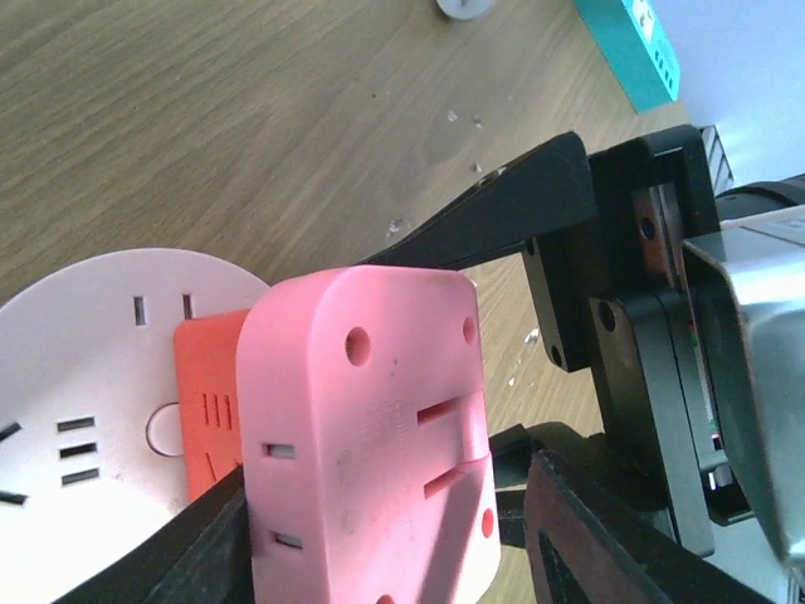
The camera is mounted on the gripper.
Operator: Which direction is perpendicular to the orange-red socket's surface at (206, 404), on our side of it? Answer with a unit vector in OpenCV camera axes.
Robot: (-0.69, 0.03, -0.73)
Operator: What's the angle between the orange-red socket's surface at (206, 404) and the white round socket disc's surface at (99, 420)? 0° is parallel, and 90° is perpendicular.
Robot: 86°.
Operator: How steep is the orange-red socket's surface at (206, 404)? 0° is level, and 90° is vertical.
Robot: 86°.
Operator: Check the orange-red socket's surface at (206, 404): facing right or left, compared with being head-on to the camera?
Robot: Left.
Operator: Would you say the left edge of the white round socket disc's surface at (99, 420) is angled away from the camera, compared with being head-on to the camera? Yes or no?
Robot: No.
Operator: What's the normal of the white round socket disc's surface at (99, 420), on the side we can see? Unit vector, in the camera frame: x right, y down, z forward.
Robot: (0.67, -0.08, -0.74)
